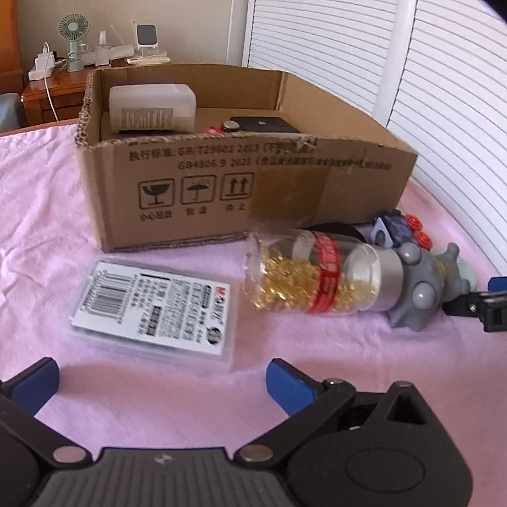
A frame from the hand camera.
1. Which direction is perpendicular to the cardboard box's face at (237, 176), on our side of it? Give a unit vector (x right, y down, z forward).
(0.37, 0.69, -0.62)
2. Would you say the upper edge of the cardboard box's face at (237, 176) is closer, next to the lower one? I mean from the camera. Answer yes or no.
yes
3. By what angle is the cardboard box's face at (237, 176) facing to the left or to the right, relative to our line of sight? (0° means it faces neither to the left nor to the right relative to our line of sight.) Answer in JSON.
{"direction": "right", "degrees": 25}
